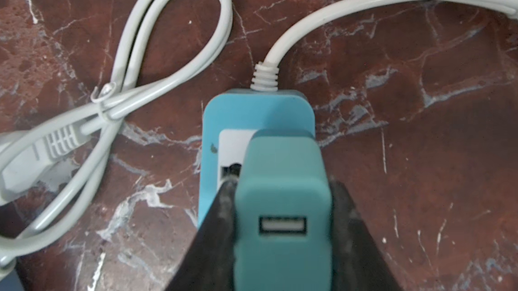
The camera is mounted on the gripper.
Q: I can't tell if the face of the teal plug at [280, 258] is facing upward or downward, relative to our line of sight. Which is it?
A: down
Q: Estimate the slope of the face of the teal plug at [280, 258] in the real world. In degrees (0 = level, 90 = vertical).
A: 7 degrees
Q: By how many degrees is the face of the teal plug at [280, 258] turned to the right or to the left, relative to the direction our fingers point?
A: 0 degrees
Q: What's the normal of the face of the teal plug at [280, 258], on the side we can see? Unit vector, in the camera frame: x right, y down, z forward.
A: (-0.05, 0.32, -0.95)
